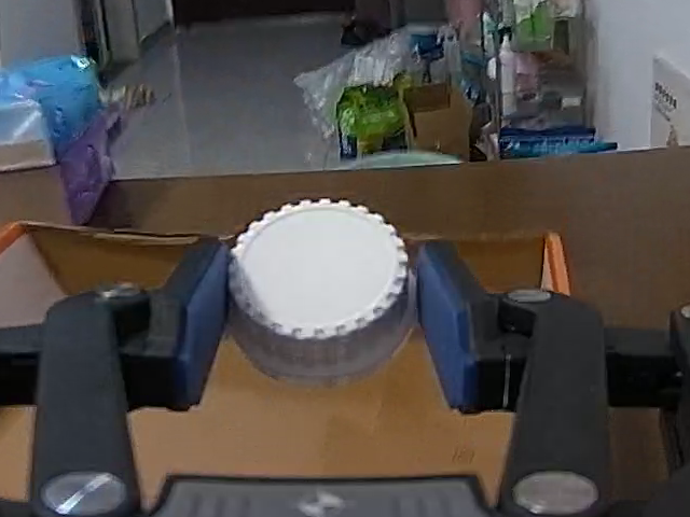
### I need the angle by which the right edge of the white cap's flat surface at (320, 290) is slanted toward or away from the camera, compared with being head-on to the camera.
Toward by 4 deg.

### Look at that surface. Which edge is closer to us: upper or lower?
Lower.

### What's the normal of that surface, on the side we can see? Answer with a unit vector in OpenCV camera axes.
(-0.04, -0.63, -0.78)

